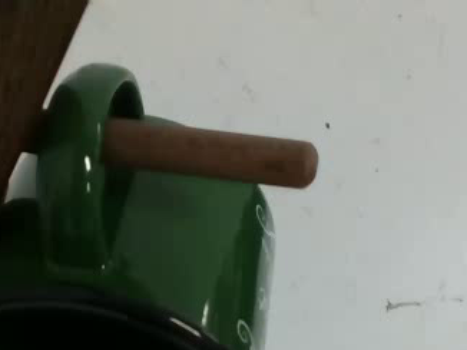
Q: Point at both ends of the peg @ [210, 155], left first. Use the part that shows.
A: [105, 140] and [317, 169]
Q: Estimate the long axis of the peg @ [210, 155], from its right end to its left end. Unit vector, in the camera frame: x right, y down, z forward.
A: [-0.96, -0.14, 0.24]
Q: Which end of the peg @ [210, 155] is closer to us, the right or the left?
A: Right
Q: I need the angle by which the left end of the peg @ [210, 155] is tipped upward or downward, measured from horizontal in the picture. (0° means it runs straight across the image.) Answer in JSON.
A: {"direction": "up", "degrees": 8}
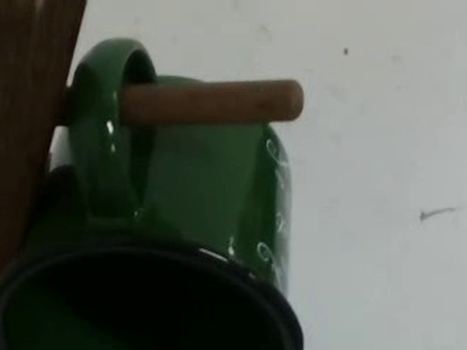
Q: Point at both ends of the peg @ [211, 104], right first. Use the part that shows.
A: [303, 102] and [120, 106]
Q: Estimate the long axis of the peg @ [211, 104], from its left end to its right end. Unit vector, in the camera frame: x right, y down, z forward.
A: [0.95, 0.01, -0.32]
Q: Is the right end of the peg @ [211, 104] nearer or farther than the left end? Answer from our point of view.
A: Nearer
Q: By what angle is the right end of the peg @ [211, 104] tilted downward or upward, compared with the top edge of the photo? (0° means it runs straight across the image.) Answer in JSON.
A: {"direction": "up", "degrees": 1}
